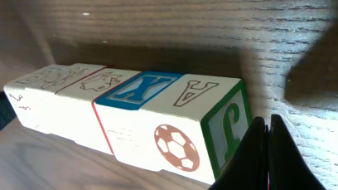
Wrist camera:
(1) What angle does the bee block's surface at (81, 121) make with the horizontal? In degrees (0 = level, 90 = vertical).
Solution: 1°.
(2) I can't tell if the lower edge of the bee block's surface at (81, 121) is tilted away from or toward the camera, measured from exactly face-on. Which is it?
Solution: Away from the camera.
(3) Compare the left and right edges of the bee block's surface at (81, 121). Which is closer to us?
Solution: The right edge.
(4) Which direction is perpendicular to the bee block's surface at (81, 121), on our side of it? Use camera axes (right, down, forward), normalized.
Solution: [-0.66, 0.48, -0.58]
